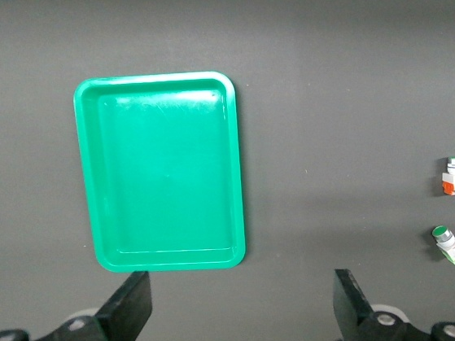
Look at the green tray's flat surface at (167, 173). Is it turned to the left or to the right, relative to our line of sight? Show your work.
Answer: Normal (right, down, forward): [-0.13, 0.15, -0.98]
Result: To the left
